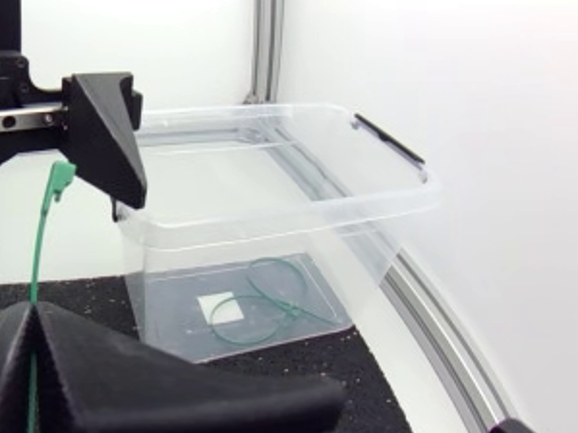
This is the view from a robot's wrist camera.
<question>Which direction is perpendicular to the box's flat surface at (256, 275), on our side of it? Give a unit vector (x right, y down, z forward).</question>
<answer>[0.39, 0.70, -0.60]</answer>
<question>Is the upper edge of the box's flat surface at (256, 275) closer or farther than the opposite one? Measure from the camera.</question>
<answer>Closer.</answer>
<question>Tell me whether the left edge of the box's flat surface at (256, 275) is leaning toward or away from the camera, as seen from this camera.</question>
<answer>Toward the camera.</answer>
